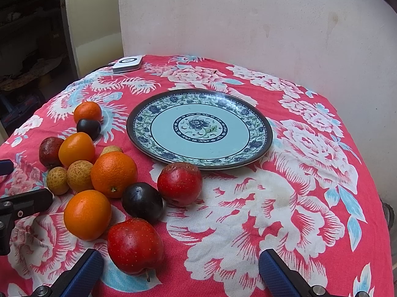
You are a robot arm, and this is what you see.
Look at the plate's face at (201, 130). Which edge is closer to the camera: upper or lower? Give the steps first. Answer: Normal (right, down, forward): x=0.07, y=-0.75, z=-0.66
Result: lower
